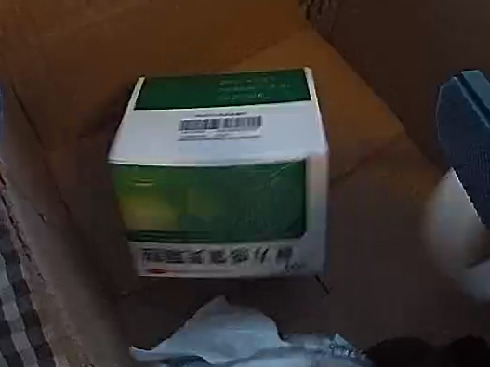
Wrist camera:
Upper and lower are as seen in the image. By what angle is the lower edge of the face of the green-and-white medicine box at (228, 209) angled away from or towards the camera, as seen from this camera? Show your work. Normal (right, down, forward): x=-0.01, y=0.65, z=-0.76
Result: 43 deg away
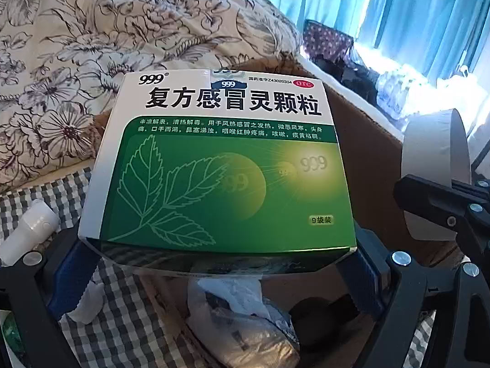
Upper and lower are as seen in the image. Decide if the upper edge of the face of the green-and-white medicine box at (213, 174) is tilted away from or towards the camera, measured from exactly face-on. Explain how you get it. Normal (right, down, forward): x=0.10, y=-0.40, z=-0.91
Result: away
